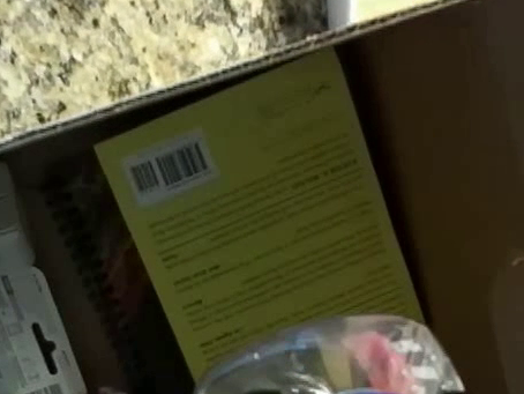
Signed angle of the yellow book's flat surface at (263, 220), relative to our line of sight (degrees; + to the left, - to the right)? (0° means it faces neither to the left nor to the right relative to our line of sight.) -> -10
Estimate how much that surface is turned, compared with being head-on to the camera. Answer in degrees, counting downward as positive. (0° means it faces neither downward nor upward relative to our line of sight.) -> 5
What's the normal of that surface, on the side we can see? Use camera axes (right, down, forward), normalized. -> x=0.17, y=0.06, z=-0.98
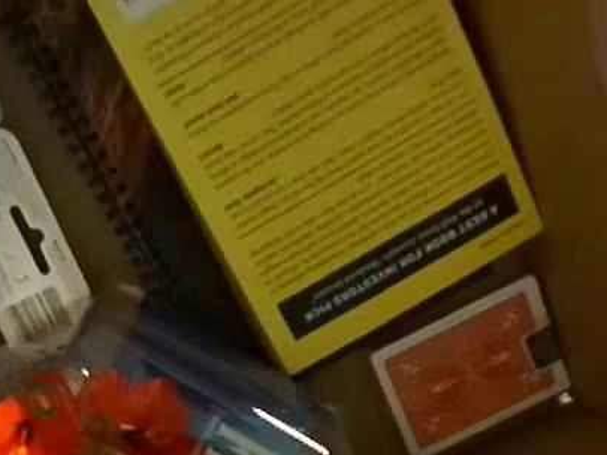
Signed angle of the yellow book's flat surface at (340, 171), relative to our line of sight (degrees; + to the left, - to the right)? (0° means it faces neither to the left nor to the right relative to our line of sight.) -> -12
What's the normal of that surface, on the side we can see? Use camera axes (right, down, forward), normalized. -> x=0.18, y=0.10, z=-0.98
